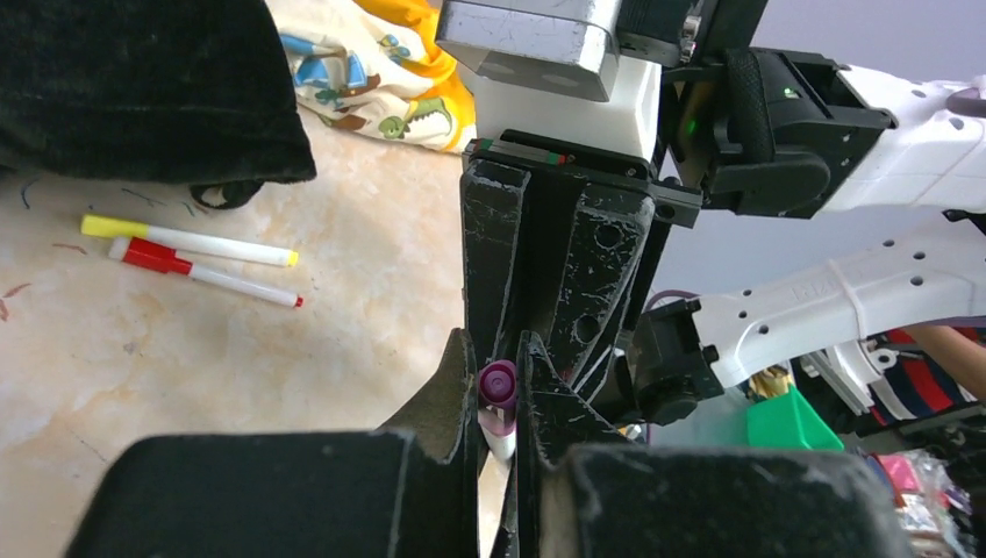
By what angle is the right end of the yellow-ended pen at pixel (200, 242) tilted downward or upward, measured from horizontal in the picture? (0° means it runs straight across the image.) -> 11 degrees down.
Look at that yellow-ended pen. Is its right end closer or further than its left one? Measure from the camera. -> Further.
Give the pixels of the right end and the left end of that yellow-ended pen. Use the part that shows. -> (297, 261) and (82, 221)
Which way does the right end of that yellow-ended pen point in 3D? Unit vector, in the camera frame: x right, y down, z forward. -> (0.70, 0.16, 0.69)
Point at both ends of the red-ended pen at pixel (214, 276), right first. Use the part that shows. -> (302, 303) and (112, 245)
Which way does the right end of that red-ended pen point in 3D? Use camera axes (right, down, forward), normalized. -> (0.72, 0.32, 0.62)
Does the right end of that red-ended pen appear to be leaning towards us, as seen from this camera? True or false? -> False.
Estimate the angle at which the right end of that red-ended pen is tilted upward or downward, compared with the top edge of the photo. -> 17 degrees down.
